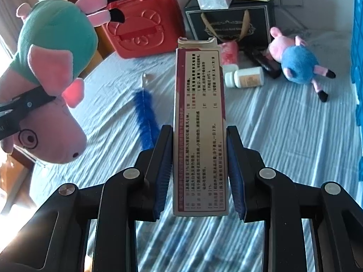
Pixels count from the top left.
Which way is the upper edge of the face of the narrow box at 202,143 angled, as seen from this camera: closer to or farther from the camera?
farther
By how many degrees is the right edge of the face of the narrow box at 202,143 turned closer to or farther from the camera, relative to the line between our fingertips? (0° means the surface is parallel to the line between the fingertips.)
1° farther
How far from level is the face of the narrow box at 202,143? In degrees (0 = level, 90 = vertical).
23°
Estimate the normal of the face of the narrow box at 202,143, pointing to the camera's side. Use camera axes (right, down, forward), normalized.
x=-0.06, y=-0.26, z=-0.96
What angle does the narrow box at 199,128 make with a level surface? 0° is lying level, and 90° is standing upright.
15°
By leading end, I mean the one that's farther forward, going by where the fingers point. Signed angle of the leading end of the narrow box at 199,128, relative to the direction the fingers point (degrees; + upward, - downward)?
44
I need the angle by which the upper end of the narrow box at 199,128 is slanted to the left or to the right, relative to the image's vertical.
1° left
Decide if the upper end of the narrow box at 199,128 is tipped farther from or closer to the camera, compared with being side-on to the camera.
farther
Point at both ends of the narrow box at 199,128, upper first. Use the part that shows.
198,38 and 201,216
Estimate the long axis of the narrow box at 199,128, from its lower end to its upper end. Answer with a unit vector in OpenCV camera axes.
x=0.01, y=-0.96, z=0.26
